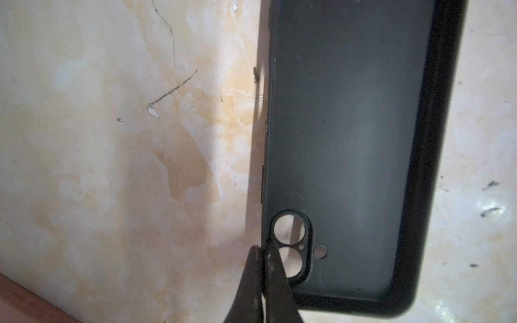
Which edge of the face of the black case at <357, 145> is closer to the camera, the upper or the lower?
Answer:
The upper edge
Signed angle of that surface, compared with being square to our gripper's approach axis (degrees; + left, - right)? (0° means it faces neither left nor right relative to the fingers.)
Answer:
4
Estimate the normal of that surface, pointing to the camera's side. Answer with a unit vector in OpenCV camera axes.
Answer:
x=-0.07, y=0.24, z=-0.97
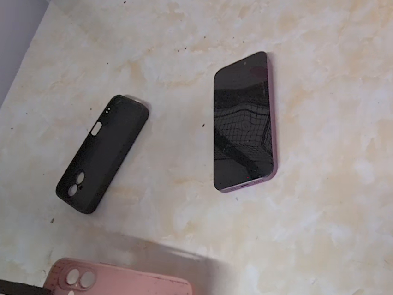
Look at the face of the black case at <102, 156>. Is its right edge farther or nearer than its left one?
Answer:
Nearer
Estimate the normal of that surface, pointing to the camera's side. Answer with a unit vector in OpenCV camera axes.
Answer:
x=-0.63, y=-0.48, z=-0.61
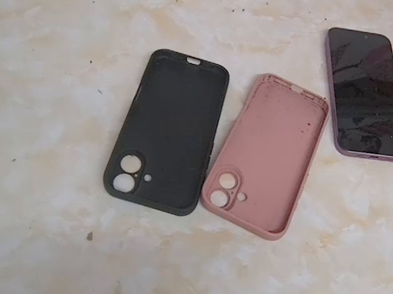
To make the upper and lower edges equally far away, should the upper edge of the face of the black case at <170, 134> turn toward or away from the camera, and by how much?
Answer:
Turn it 36 deg toward the camera
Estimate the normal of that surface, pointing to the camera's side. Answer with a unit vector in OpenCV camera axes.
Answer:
x=0.08, y=-0.57, z=-0.82
